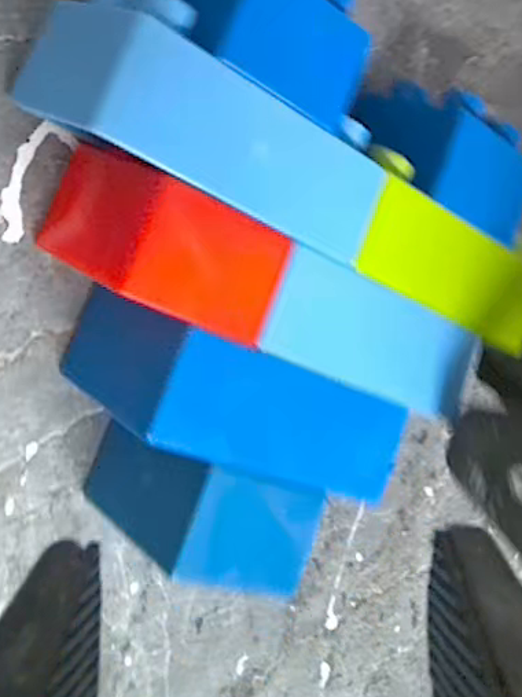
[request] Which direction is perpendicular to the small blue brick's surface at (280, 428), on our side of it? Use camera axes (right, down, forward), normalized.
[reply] x=0.63, y=0.28, z=-0.72
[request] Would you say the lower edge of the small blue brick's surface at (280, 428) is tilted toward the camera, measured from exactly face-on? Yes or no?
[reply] No.
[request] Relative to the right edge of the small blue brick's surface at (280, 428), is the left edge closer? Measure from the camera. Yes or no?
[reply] Yes.
